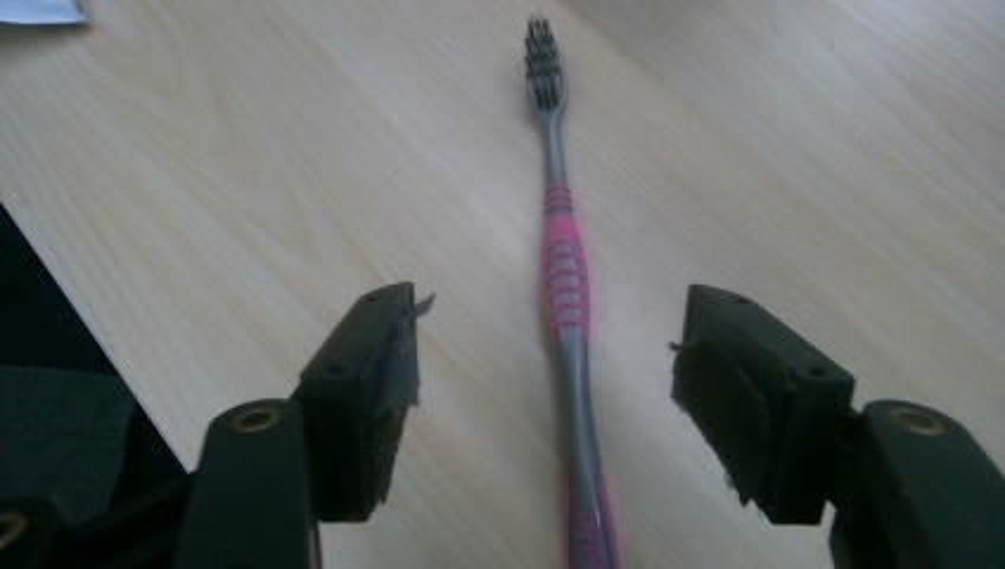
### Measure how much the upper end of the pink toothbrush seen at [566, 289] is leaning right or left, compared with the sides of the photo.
6 degrees left.

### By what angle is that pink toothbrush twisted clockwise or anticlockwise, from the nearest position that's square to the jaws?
4 degrees anticlockwise.

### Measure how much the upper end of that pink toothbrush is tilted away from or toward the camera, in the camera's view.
20 degrees away.

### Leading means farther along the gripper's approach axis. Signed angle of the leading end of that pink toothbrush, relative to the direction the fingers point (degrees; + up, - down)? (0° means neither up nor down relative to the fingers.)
56

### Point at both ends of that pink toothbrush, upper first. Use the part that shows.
[538, 17] and [594, 568]

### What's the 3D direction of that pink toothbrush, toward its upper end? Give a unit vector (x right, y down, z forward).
[-0.06, -0.96, 0.28]

